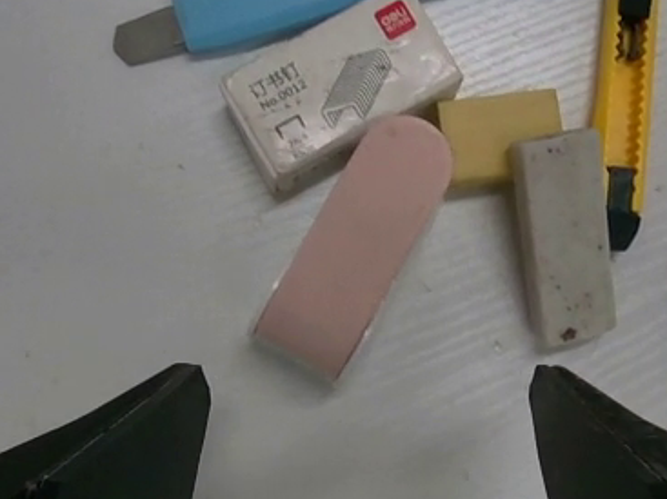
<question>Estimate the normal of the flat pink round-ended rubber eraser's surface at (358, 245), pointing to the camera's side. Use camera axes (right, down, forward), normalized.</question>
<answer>(-0.12, 0.08, -0.99)</answer>
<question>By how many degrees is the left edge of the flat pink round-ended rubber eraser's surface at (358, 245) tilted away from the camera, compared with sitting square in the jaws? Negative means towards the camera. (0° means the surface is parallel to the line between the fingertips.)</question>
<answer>2</answer>
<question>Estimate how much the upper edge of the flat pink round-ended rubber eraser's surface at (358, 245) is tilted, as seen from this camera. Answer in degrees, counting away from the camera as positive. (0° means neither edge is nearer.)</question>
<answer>-4</answer>
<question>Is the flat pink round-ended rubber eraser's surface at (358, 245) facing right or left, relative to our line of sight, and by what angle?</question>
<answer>Left by 5°</answer>
